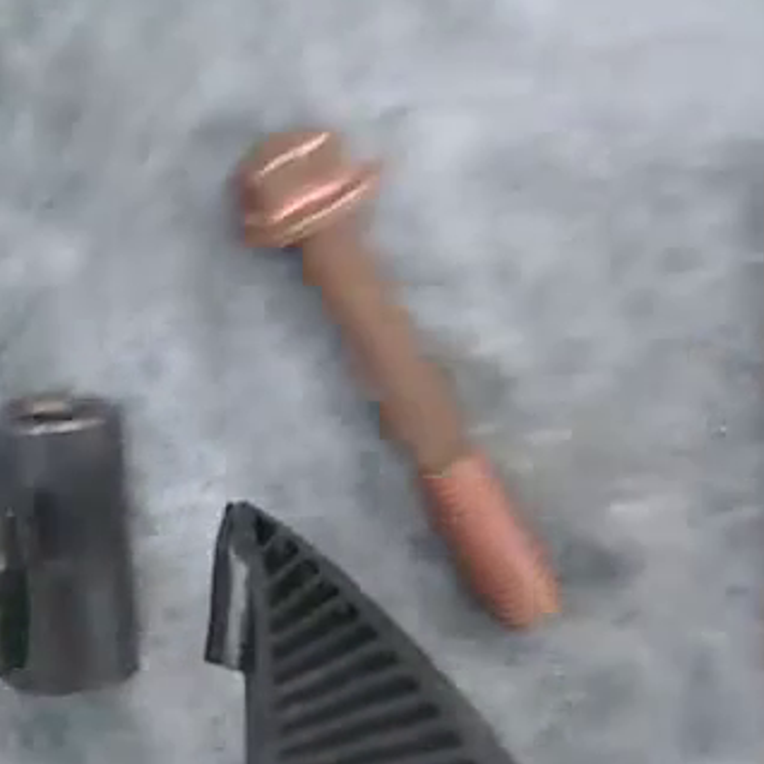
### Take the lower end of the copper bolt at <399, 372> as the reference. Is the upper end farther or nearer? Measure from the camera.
Nearer

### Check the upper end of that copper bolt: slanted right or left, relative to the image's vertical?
Left

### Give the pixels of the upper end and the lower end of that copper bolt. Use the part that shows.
<275, 132> and <531, 626>

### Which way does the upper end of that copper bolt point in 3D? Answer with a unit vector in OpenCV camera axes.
x=-0.43, y=-0.85, z=-0.32

